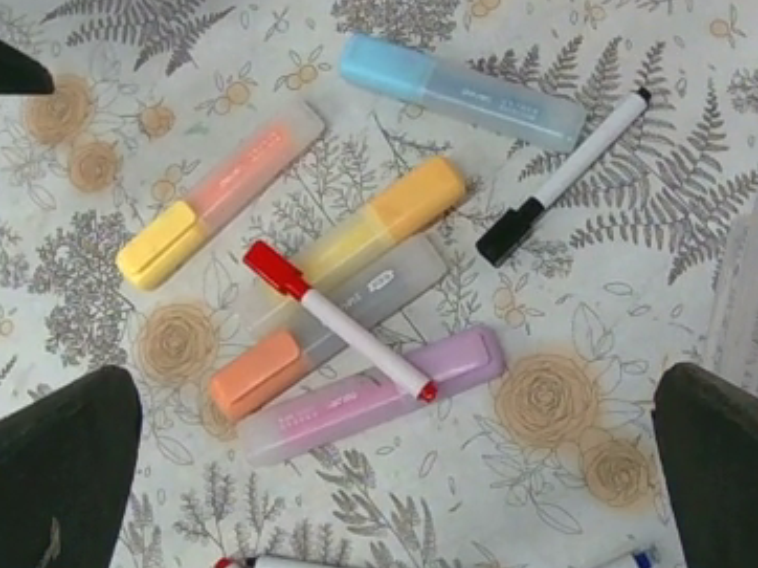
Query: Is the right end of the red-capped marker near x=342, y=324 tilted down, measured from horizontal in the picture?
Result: yes
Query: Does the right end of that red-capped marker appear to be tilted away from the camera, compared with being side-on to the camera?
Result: no
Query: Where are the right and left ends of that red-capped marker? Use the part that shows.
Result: x=434, y=399 and x=249, y=248
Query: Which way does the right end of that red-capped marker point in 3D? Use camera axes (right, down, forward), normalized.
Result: [0.75, 0.58, -0.32]
